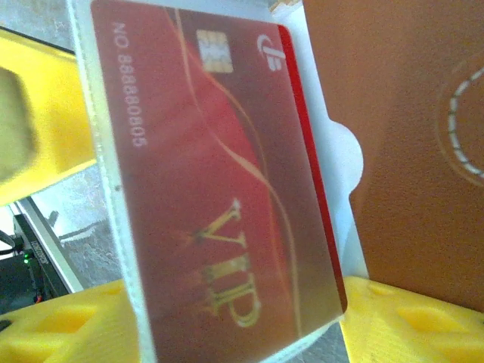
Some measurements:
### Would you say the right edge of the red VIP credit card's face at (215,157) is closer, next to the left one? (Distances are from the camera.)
No

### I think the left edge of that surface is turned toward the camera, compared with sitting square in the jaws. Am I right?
Yes

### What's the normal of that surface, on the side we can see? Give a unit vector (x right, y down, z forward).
[0.51, -0.09, -0.85]

